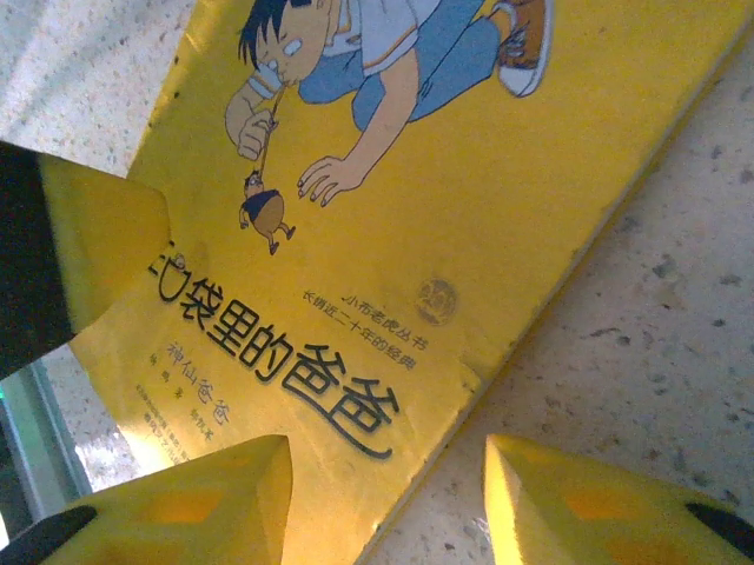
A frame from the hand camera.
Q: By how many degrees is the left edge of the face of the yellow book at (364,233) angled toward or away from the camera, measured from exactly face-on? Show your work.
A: Normal (right, down, forward): [-0.53, -0.05, -0.85]
Result: away from the camera by 34 deg
